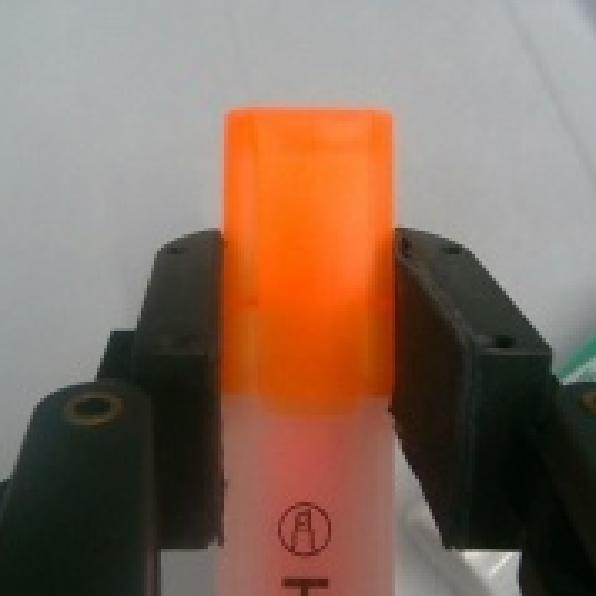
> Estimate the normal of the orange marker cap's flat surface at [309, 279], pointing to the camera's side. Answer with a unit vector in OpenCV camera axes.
(0.10, 0.03, -0.99)
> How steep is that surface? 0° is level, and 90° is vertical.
26 degrees
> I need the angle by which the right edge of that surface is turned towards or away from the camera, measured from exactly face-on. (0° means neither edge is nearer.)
6 degrees away
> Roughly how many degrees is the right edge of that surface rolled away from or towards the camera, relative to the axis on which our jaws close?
1 degree away
